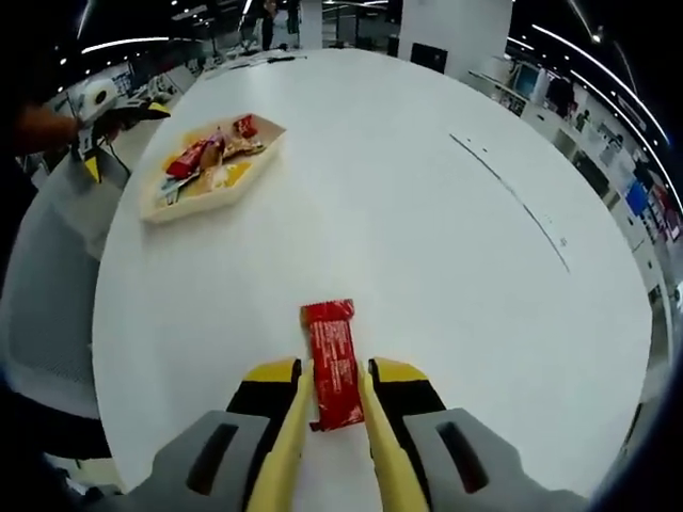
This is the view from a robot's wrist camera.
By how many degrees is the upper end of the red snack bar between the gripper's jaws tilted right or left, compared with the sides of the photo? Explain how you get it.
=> Ends: upper x=327, y=301; lower x=344, y=428
Result: 8° left
